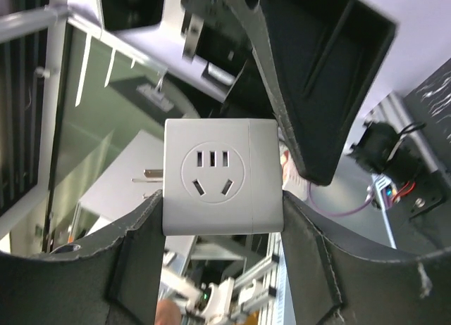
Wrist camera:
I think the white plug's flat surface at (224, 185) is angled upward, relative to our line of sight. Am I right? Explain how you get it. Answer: Normal (right, down, forward): [0.01, -0.27, -0.96]
Result: yes
